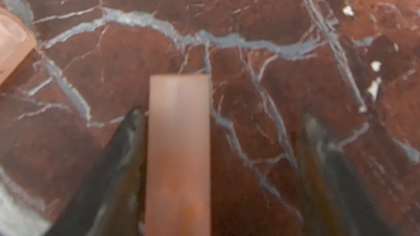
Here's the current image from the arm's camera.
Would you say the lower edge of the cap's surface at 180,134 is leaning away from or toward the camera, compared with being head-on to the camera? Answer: away from the camera
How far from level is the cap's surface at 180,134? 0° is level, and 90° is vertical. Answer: 1°
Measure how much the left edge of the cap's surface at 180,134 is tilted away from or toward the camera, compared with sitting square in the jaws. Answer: 0°
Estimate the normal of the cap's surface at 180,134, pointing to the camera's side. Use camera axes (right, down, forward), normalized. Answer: [-0.01, 0.15, -0.99]
